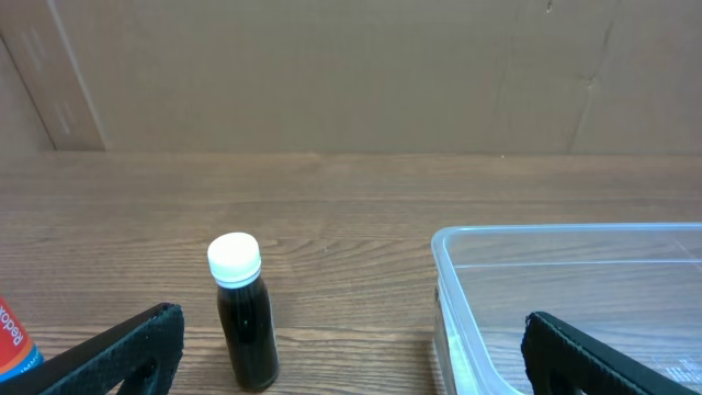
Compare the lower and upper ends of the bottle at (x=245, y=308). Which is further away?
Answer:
lower
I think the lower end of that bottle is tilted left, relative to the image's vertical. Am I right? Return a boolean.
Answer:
false
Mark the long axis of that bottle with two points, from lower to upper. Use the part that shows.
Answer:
(x=261, y=389) and (x=230, y=233)
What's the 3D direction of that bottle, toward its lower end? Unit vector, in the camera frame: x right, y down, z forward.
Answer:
x=0.05, y=0.93, z=0.37
